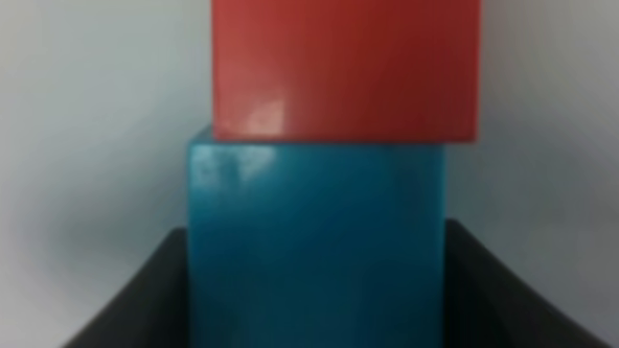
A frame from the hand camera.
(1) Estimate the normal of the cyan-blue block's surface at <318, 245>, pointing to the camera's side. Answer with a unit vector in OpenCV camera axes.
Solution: (0.00, 0.28, -0.96)
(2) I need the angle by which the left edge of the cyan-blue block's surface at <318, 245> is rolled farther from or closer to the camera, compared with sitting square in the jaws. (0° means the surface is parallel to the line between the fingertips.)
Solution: 4 deg farther
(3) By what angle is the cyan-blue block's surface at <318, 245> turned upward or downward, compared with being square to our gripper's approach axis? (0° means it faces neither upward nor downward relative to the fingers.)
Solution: 13 deg up
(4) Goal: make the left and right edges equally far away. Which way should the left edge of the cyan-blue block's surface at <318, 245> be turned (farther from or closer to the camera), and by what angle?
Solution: Turn it 1 deg farther from the camera
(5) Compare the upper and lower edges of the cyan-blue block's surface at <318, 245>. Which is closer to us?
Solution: Upper
